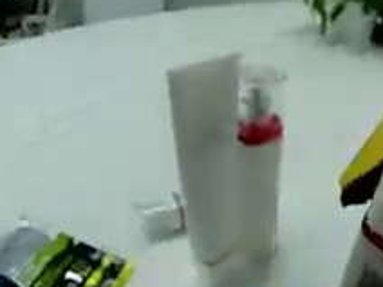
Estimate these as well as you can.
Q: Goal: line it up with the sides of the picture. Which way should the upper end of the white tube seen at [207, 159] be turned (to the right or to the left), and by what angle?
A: Turn it 3 degrees to the right
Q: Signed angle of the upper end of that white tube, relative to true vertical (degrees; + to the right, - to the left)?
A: -1
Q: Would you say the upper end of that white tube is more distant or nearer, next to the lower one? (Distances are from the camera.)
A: Nearer
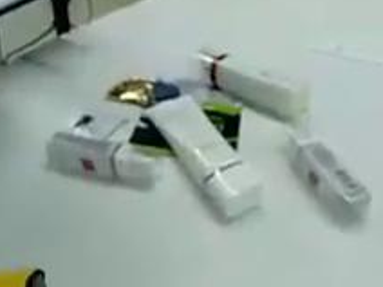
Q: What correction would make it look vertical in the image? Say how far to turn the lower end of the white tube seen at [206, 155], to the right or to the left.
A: Turn it 38 degrees to the left
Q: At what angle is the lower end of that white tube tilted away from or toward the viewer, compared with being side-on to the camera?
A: 51 degrees toward the viewer
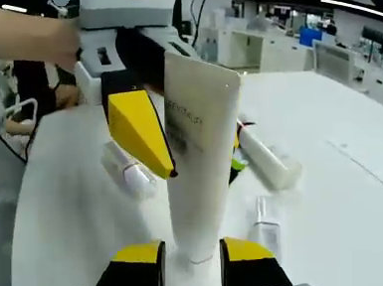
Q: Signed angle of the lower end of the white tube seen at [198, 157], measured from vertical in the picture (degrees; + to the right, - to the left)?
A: -1
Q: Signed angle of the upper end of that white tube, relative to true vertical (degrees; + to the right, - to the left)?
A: 0
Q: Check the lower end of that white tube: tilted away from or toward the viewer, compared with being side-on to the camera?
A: Away from the viewer
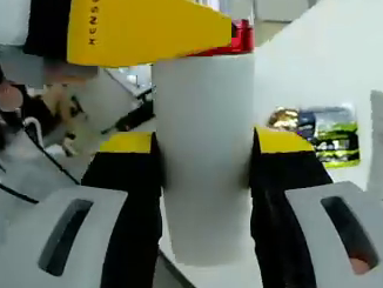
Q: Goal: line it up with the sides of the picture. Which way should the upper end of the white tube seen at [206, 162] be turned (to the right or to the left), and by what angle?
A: Turn it 1 degree to the right
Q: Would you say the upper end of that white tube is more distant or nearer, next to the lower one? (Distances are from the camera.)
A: Nearer
